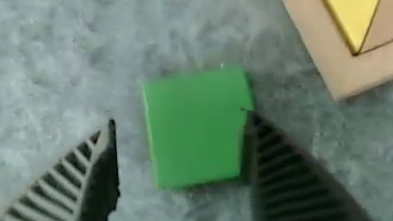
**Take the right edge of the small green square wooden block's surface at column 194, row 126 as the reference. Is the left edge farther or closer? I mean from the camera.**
Farther.

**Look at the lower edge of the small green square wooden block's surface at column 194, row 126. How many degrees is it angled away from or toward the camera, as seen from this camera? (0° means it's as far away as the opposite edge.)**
8 degrees toward.

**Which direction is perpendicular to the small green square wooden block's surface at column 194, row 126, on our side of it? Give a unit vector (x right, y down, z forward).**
x=-0.22, y=-0.16, z=-0.96

